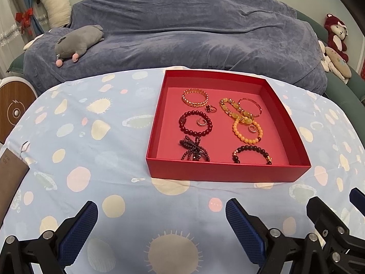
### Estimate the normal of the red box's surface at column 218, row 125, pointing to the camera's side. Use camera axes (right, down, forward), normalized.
(0.02, -0.65, -0.76)

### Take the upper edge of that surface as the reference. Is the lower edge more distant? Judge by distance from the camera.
No.

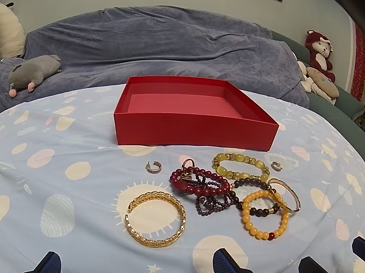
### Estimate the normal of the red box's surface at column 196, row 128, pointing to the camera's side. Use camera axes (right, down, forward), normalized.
(0.13, 0.51, -0.85)

